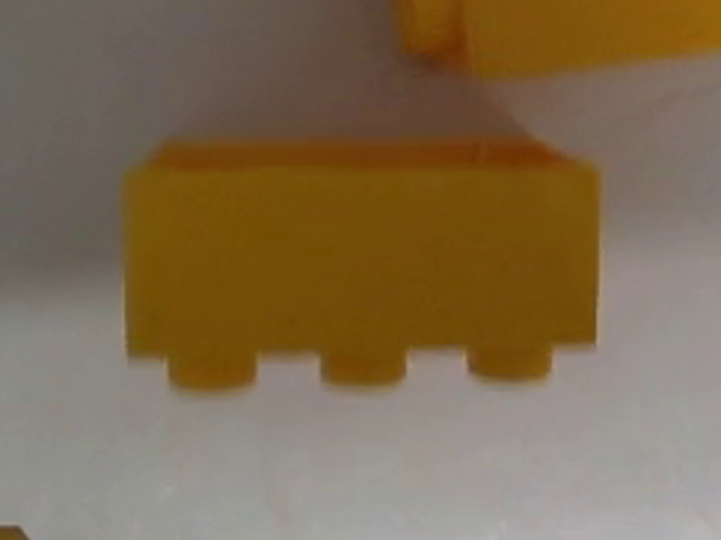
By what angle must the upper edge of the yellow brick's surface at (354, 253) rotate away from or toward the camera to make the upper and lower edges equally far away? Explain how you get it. Normal (right, down, forward): (0.05, 0.21, -0.98)
Result: Turn it away from the camera by 11 degrees
